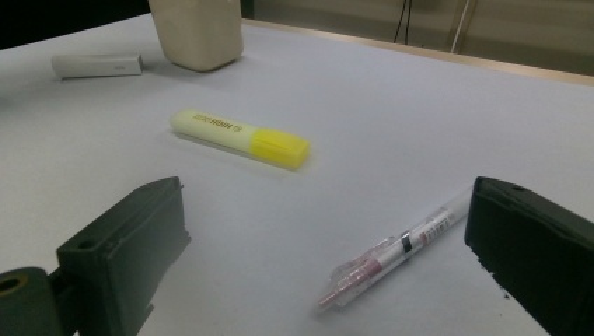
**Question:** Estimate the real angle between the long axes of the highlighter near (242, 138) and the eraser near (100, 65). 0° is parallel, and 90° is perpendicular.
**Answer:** 32°.

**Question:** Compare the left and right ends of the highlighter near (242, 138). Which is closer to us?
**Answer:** Right.

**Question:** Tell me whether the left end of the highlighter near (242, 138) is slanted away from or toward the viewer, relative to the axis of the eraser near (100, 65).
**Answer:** Away.

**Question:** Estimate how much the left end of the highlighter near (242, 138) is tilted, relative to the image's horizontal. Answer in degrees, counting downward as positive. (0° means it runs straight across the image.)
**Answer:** -16

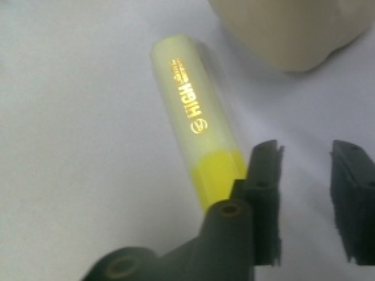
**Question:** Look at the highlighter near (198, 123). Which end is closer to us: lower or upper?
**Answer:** Lower.

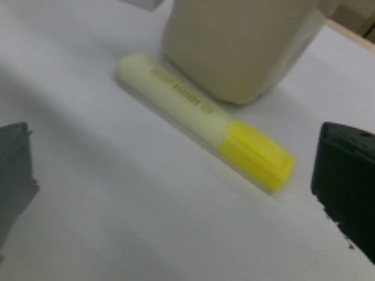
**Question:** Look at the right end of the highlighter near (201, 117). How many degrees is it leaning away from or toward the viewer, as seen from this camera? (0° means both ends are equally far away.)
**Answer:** 8° toward.

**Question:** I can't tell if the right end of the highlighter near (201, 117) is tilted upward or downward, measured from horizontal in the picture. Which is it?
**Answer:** Down.

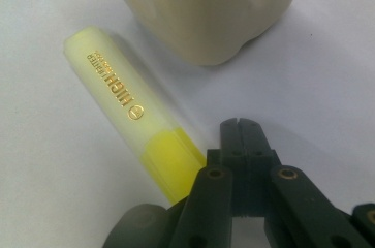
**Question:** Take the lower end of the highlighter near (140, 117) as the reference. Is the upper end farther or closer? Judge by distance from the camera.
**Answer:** Farther.

